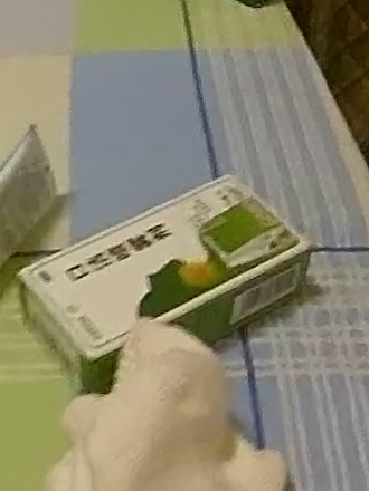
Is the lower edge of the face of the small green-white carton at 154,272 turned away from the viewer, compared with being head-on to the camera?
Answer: No
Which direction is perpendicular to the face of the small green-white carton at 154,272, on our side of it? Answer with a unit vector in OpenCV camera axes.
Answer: x=0.06, y=-0.71, z=-0.70
